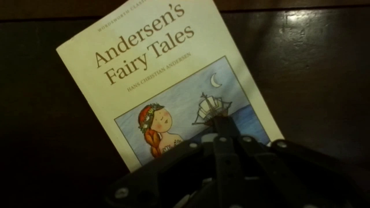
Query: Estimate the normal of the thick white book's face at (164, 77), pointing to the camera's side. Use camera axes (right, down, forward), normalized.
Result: [-0.07, 0.10, -0.99]
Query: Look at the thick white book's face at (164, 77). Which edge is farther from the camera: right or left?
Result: the left edge
